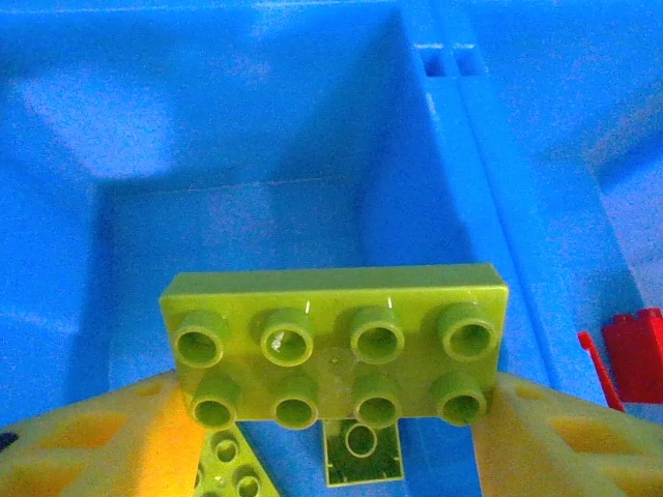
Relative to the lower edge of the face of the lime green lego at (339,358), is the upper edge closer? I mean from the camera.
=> yep
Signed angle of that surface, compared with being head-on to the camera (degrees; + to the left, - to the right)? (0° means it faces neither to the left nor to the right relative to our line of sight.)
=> -2
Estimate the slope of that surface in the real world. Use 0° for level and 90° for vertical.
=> 39 deg
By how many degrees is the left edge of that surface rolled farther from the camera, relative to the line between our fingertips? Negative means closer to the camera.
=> -1
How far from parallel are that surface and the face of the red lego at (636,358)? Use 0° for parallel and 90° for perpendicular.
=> 63 deg
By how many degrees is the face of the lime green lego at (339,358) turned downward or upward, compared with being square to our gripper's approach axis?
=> 6 deg upward
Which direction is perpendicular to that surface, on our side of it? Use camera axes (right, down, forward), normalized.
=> (0.01, 0.36, -0.93)
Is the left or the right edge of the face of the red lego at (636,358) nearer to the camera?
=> the right edge
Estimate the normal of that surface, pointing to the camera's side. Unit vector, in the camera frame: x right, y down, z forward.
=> (-0.86, -0.04, -0.50)
